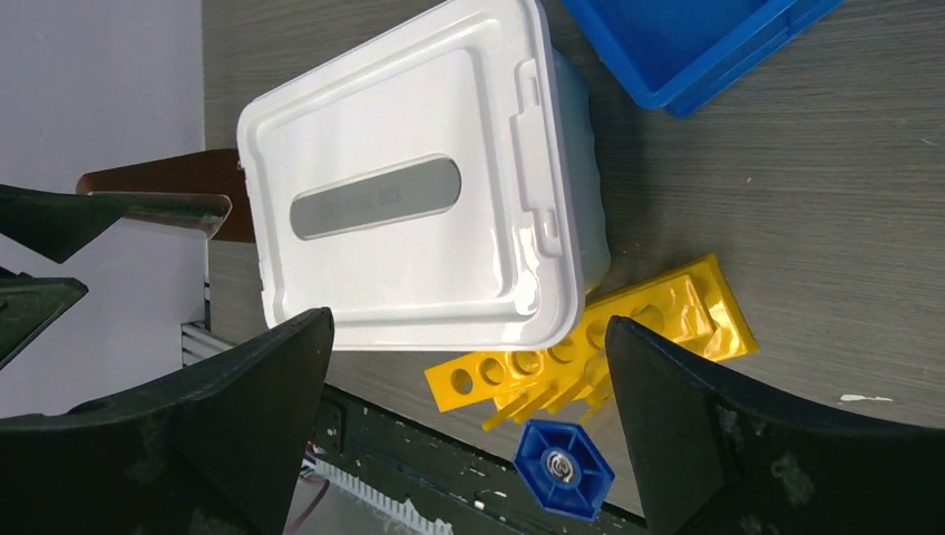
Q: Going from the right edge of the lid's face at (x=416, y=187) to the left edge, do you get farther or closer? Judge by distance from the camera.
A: farther
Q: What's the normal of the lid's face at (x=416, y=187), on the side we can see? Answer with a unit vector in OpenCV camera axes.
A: x=-0.55, y=0.11, z=-0.83
